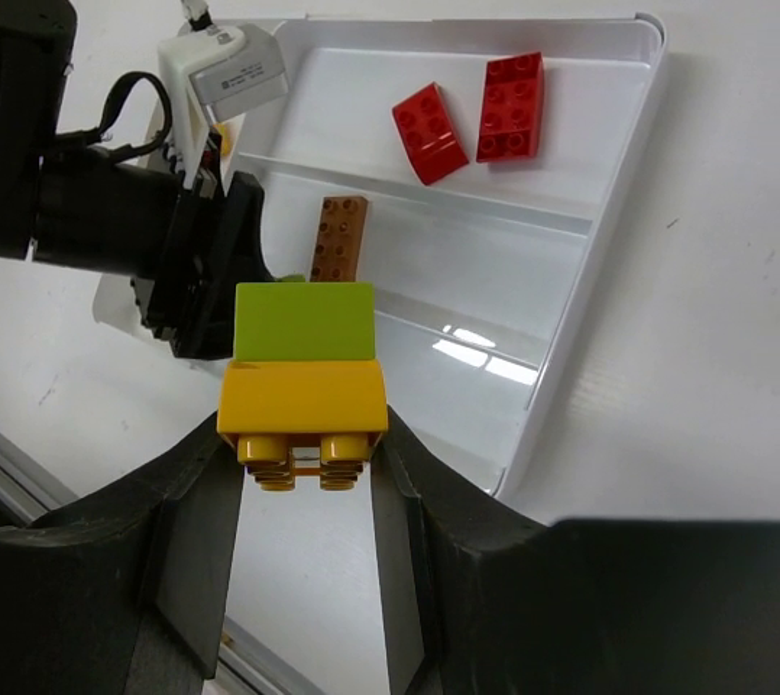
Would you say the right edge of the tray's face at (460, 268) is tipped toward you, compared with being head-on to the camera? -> yes
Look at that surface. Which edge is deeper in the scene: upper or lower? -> the upper edge
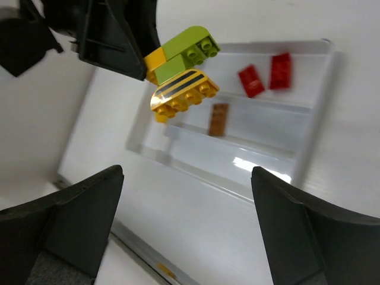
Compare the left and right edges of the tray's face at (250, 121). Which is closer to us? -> the right edge
